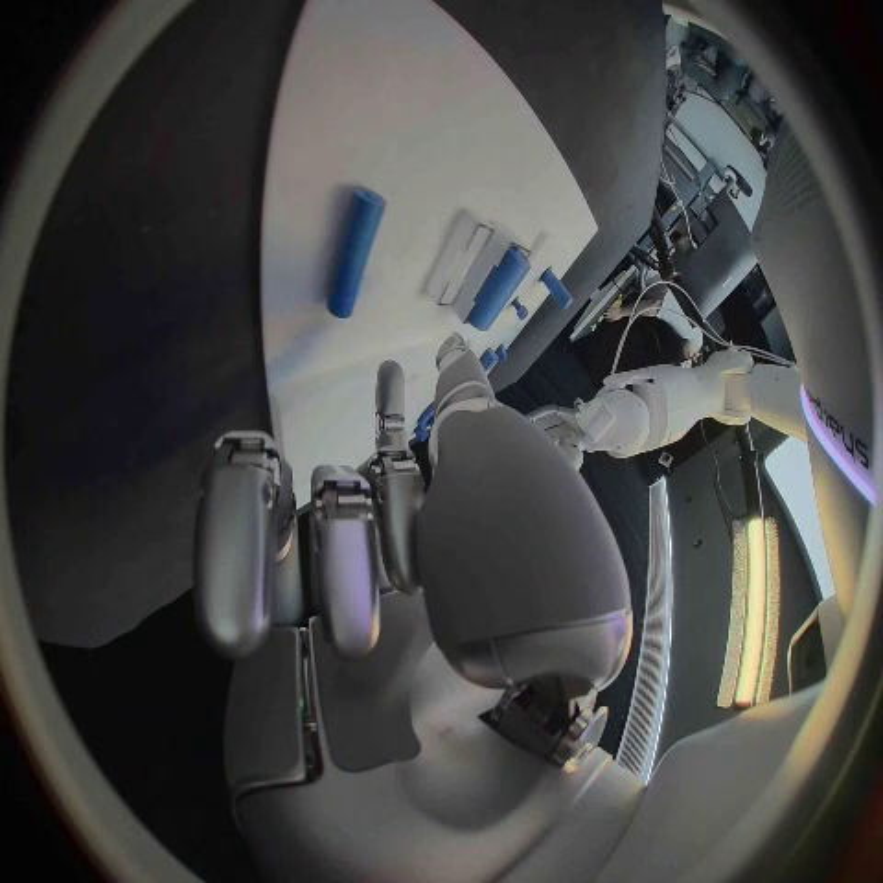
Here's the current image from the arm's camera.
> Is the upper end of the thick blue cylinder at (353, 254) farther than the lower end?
No.
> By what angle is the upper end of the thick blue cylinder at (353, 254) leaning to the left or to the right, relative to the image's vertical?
Right by 15 degrees.
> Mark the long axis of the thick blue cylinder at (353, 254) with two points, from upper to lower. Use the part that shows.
(372, 192) and (338, 317)
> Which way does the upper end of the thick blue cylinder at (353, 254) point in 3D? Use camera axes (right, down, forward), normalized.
(0.49, -0.51, -0.71)
